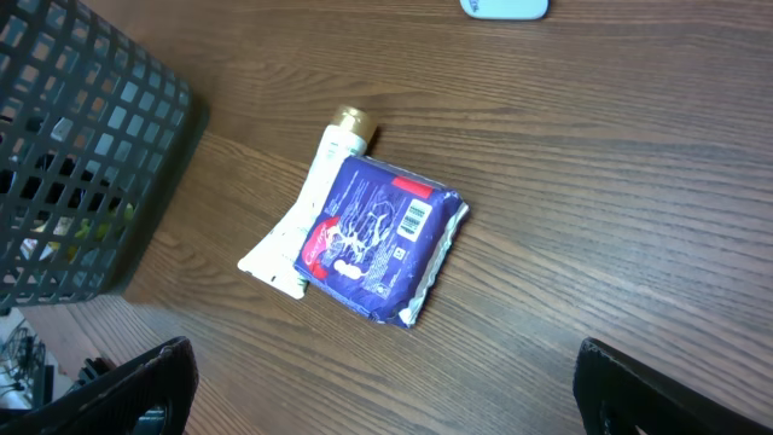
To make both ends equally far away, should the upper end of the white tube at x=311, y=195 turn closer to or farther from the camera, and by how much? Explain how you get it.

Ends: upper x=360, y=110; lower x=262, y=282
Axis, lower to upper (right, down, forward): [0.50, -0.86, -0.05]
Result: Turn it farther from the camera by 6°

